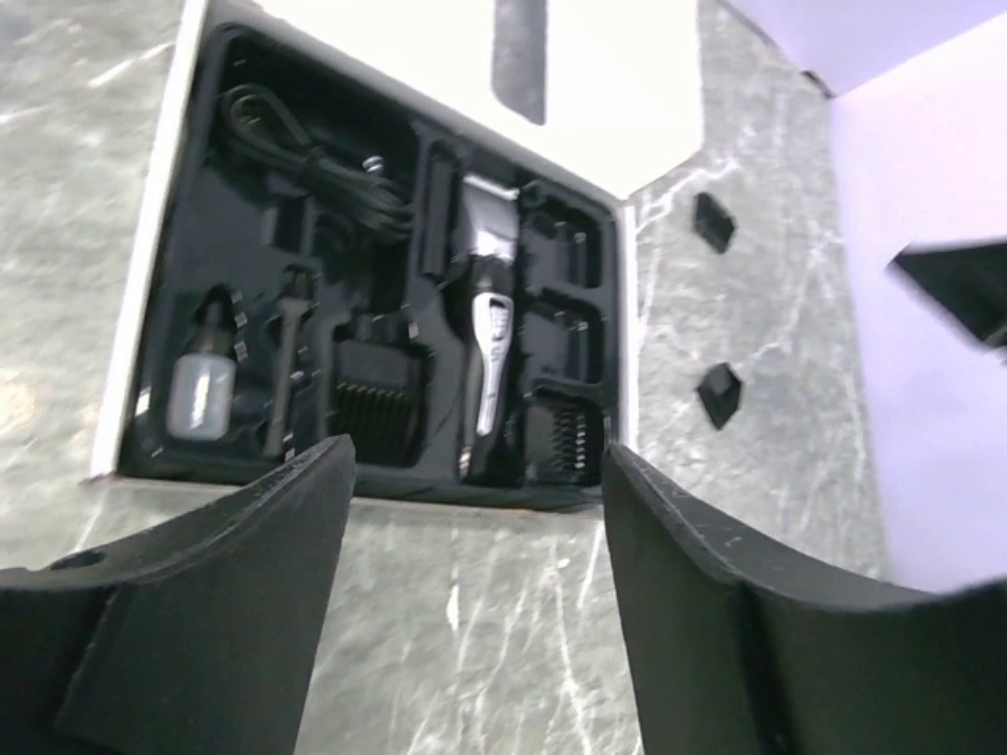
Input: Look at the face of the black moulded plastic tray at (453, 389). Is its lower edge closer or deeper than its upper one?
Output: closer
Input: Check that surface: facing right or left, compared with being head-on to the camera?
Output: right
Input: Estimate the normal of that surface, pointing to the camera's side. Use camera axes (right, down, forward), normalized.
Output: x=0.65, y=-0.16, z=-0.74
